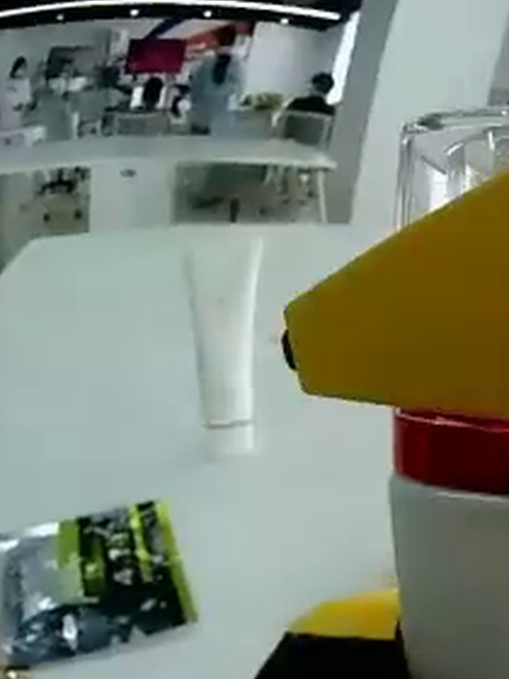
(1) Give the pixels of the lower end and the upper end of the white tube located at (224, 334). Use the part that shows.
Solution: (230, 429) and (225, 238)
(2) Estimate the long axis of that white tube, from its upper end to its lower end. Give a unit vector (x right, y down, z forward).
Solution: x=0.01, y=0.92, z=0.40
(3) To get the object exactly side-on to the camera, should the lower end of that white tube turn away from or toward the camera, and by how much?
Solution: turn it toward the camera by 24°
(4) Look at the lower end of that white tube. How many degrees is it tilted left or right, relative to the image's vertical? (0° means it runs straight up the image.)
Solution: right by 1°
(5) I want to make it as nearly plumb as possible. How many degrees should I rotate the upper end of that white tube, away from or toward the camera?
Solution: turn it toward the camera by 3°
